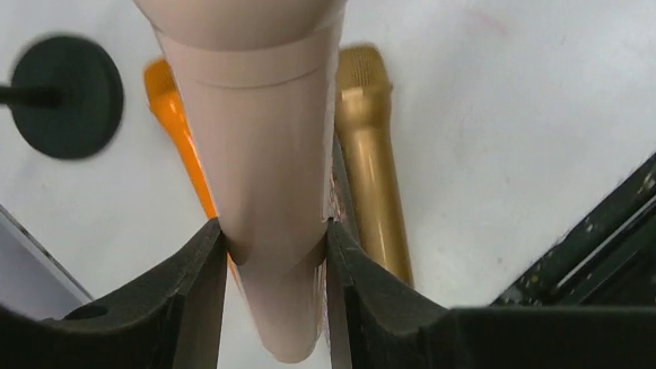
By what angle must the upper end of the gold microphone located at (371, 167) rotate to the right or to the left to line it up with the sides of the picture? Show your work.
Ends: upper (350, 47); lower (391, 288)
Result: Turn it 10 degrees right.
